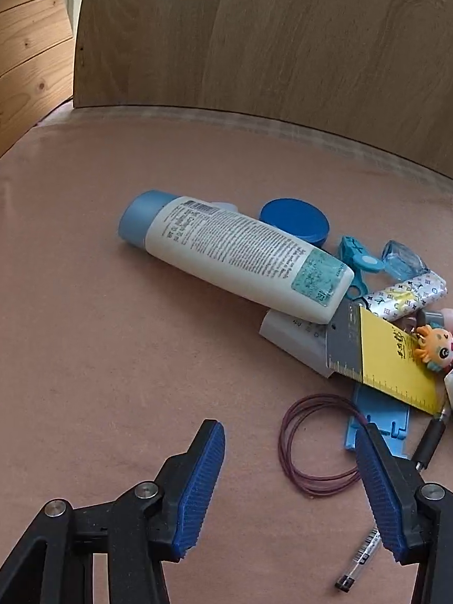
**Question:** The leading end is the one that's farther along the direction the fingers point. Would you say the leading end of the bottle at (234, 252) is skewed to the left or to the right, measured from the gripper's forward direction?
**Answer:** to the left

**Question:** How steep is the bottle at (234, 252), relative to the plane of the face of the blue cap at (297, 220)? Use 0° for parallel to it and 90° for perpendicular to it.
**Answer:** 8 degrees

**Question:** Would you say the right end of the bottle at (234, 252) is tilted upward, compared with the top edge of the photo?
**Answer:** no

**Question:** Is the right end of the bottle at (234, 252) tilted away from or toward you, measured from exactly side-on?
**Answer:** toward me

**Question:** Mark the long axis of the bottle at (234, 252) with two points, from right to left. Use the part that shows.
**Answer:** (341, 301) and (125, 209)

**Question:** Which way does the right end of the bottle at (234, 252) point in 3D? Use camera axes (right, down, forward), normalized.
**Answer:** x=0.83, y=0.41, z=-0.38

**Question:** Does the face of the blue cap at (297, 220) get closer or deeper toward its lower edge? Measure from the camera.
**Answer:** closer

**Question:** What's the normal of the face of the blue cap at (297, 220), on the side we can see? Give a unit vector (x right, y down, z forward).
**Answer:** x=0.06, y=-0.56, z=-0.83

